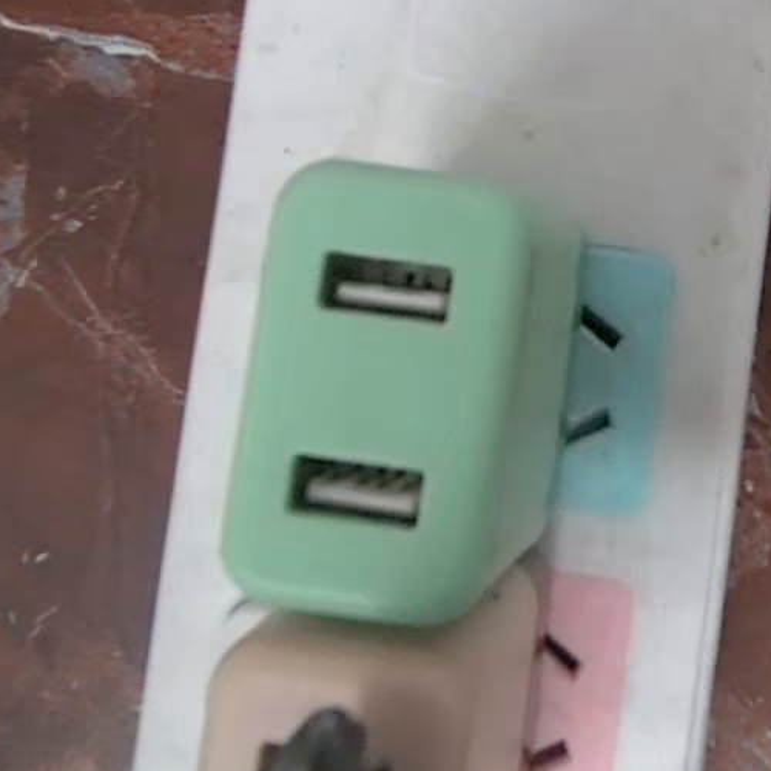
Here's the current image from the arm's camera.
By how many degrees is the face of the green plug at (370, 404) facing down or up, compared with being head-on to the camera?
7° down
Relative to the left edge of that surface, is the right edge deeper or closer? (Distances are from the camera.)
Closer
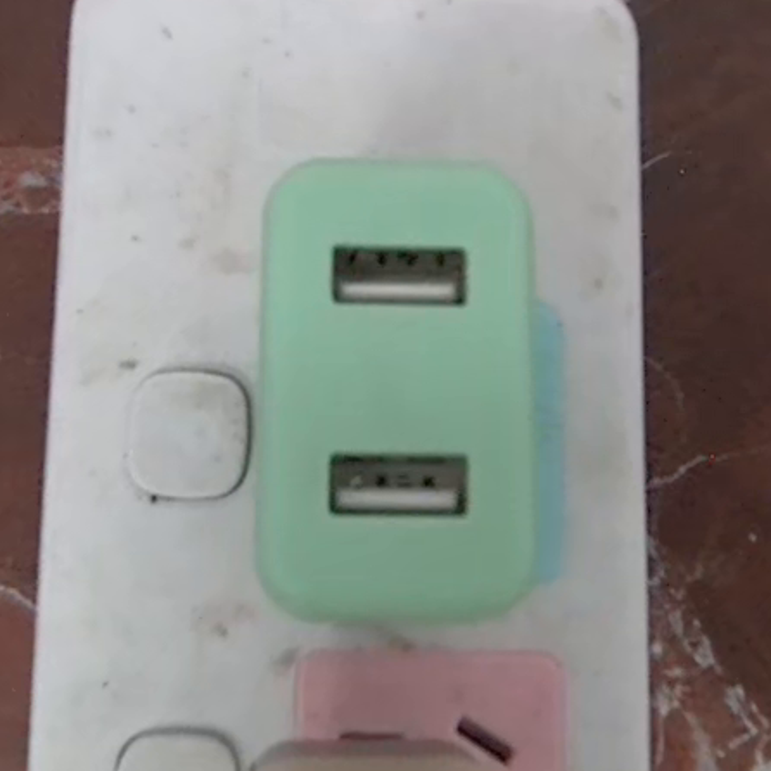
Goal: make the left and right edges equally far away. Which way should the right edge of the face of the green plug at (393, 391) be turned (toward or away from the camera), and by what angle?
Turn it 5° toward the camera
